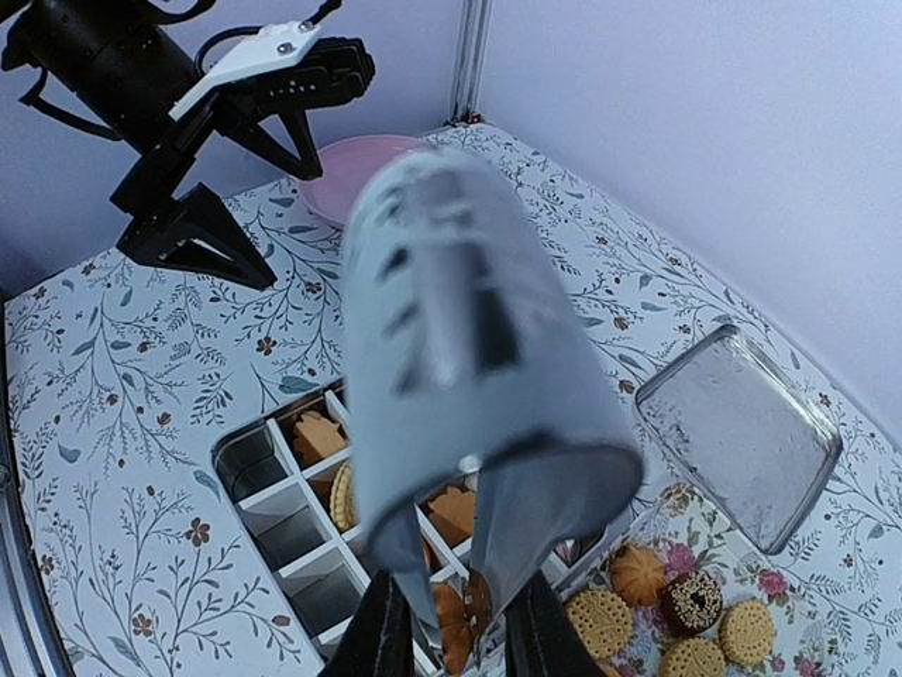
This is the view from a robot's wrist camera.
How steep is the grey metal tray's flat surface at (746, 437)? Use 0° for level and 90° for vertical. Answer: 0°
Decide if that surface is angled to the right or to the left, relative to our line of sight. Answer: Right
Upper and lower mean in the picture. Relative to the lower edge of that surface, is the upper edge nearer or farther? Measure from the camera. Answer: Farther
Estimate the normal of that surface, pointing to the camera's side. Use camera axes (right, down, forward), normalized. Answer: [0.10, -0.64, -0.76]
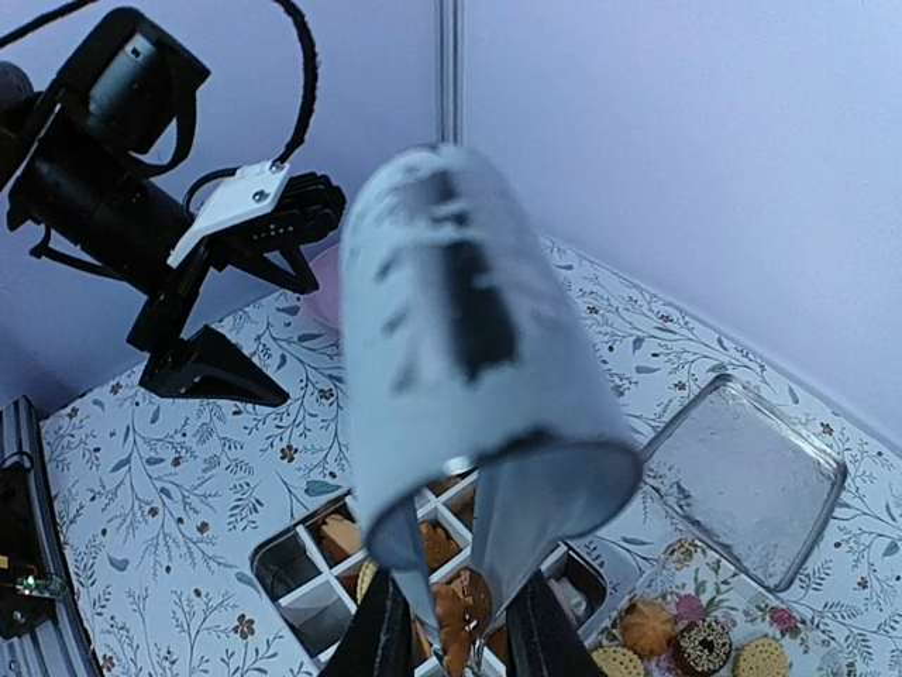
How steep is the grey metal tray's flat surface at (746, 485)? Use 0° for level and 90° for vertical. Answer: 0°
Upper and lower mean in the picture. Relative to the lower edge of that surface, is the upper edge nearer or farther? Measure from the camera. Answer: Farther
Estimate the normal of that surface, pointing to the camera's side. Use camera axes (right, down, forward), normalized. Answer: [-0.01, -0.73, -0.68]
